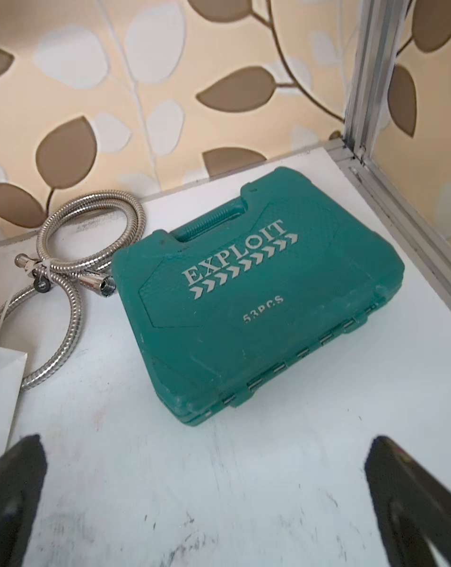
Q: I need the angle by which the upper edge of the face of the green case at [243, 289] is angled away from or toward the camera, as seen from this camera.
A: 34 degrees away from the camera
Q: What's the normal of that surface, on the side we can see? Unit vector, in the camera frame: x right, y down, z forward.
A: (-0.09, -0.57, -0.82)
